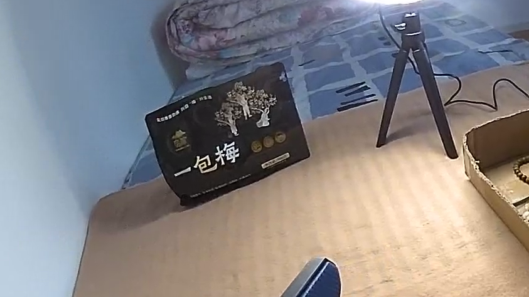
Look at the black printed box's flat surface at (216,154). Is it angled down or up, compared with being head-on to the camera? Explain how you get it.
Normal (right, down, forward): x=0.02, y=0.18, z=-0.98
Result: down
